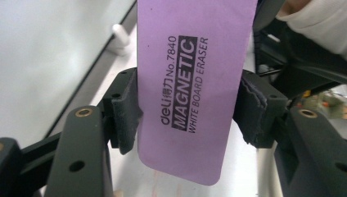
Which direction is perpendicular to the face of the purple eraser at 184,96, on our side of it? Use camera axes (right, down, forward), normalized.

x=-0.26, y=0.29, z=-0.92

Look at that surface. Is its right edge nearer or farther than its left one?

Nearer

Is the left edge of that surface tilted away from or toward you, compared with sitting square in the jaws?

Away

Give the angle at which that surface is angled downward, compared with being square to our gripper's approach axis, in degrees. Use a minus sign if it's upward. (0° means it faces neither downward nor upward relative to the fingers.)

0

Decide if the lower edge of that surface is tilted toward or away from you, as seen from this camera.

Away

